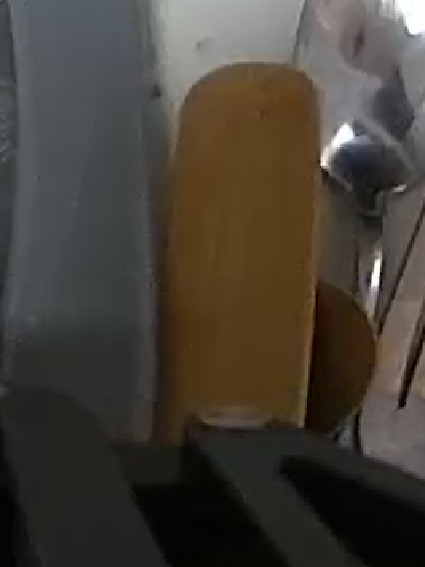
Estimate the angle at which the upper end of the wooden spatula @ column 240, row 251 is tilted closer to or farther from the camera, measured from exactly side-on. Farther by 21°
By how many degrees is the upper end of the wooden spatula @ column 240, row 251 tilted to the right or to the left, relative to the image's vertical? Right by 2°
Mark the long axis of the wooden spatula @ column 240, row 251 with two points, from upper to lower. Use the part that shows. column 243, row 63 and column 230, row 438
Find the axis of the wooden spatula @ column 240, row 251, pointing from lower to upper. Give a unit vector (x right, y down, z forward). (0.03, -0.95, 0.32)
